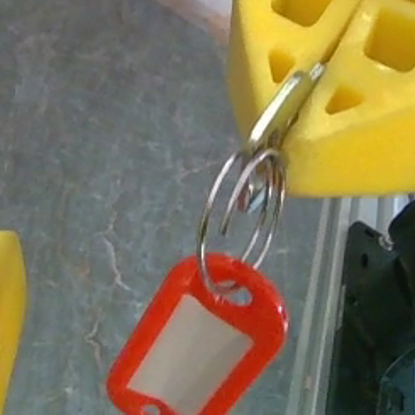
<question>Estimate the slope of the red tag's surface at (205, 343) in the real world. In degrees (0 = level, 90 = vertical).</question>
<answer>77 degrees.</answer>
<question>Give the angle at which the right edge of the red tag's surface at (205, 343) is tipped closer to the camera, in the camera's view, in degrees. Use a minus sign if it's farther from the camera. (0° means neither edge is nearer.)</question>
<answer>11</answer>
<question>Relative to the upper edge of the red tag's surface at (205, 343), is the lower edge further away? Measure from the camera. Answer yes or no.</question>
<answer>Yes.</answer>
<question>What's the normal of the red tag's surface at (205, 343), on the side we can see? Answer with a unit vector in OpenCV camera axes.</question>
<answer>(-0.14, 0.53, -0.84)</answer>
